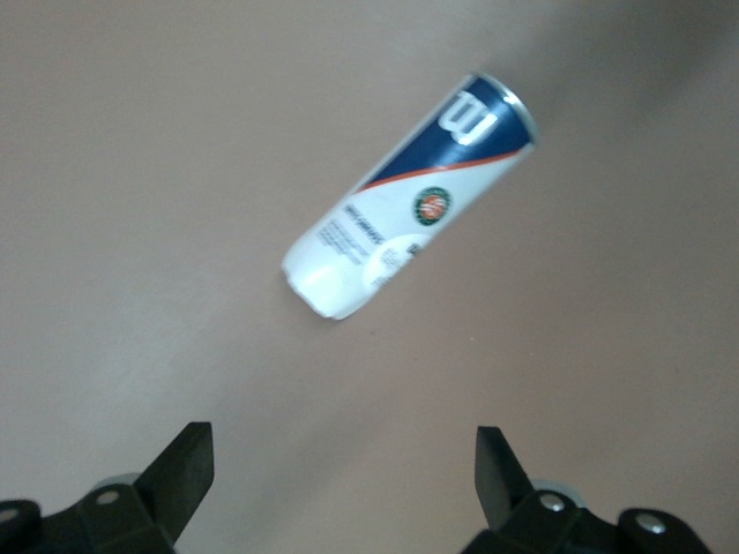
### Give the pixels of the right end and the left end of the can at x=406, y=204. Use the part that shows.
x=517, y=97 and x=305, y=301

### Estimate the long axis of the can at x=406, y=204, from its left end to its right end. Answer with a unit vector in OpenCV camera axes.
[0.72, -0.68, -0.14]

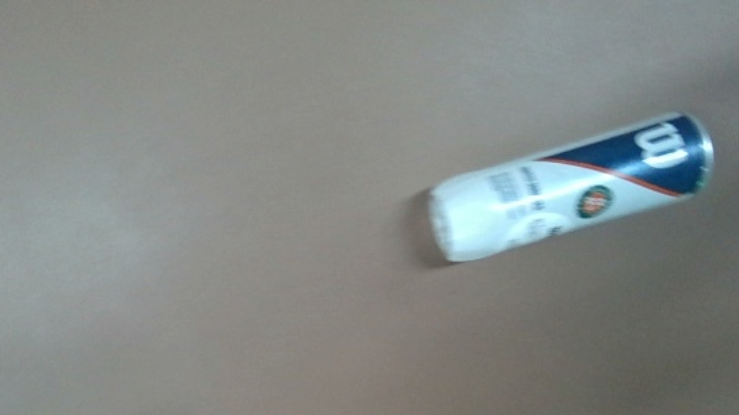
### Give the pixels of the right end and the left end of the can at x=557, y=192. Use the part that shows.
x=712, y=144 and x=433, y=230

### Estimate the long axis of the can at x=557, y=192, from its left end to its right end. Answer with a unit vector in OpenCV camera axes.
[0.96, -0.29, 0.07]

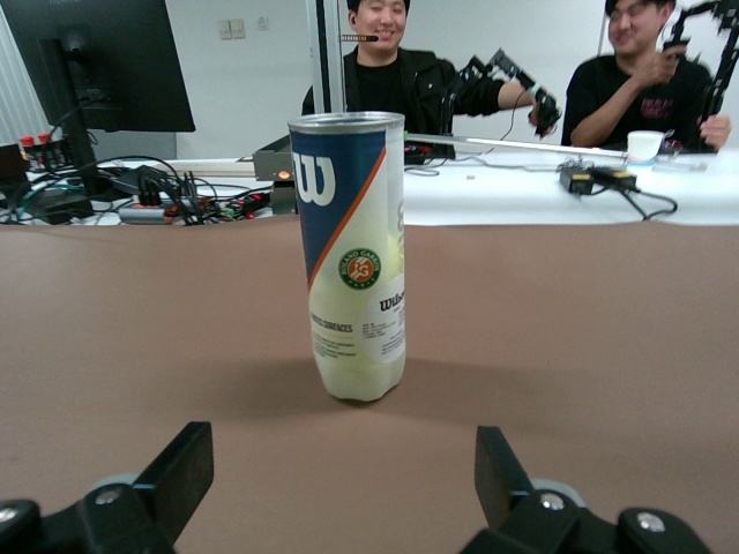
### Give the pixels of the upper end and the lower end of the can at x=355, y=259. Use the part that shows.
x=345, y=112 and x=364, y=401

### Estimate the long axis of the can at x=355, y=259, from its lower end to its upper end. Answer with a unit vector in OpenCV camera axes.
[-0.05, -0.90, -0.43]

